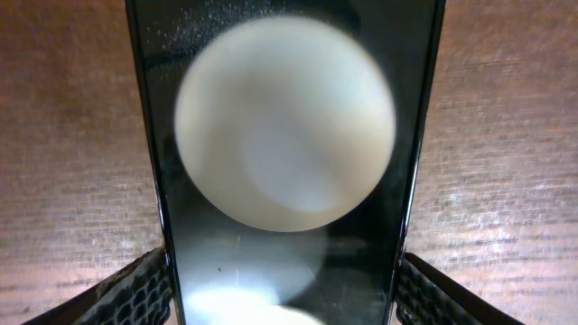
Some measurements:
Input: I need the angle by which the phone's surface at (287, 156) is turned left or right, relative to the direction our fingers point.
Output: 2 degrees right
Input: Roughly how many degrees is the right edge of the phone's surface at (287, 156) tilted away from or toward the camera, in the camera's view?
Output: 2 degrees away
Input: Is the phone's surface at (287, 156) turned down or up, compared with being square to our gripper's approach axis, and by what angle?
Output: 8 degrees up
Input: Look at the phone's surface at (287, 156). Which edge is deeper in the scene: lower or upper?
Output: Lower
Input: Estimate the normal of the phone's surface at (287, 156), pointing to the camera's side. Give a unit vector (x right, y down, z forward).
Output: x=0.03, y=0.31, z=-0.95
